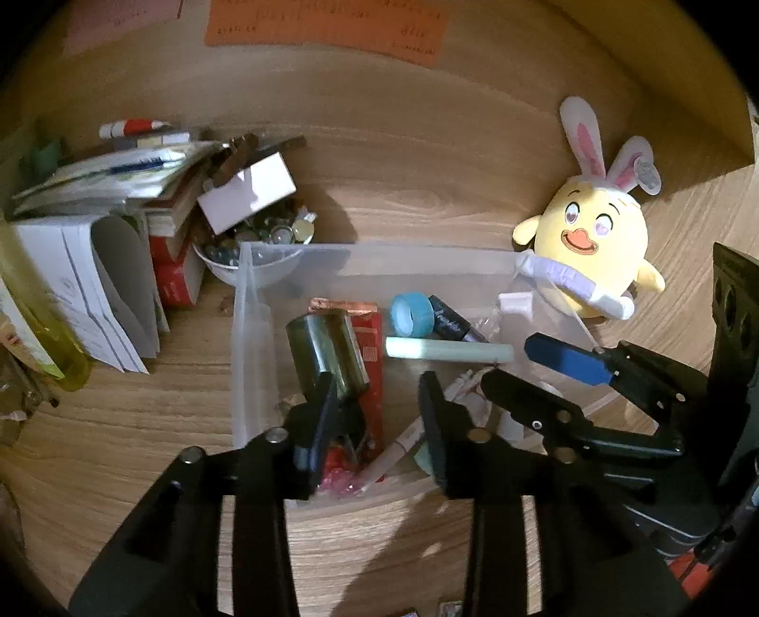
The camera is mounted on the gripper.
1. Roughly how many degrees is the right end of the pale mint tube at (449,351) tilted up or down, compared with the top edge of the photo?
4° down
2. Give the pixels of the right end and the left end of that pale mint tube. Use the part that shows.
(513,355) and (384,346)
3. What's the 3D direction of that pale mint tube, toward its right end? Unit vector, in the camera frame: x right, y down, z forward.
[0.99, 0.08, -0.07]
